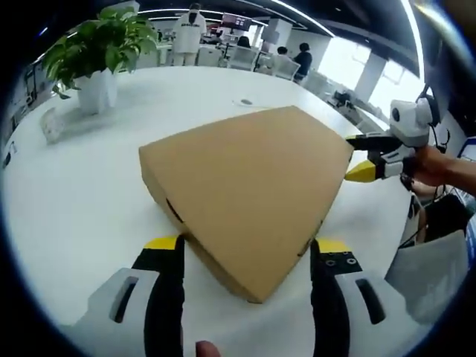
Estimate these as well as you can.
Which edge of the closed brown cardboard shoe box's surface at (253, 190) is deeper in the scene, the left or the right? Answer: the right edge
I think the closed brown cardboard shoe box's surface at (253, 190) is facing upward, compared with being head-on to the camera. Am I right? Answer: yes
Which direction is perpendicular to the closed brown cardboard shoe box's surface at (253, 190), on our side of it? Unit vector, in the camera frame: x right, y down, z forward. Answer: x=0.22, y=-0.62, z=-0.75
